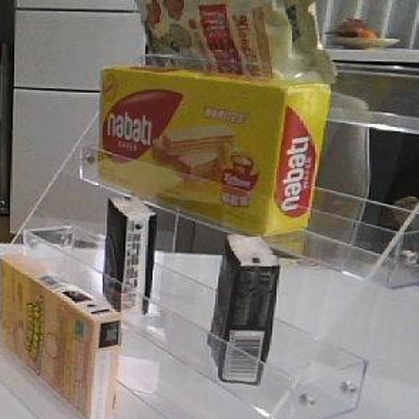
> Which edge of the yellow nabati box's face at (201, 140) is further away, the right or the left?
Left.
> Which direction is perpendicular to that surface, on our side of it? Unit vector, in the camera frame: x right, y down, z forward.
x=-0.73, y=0.13, z=-0.67
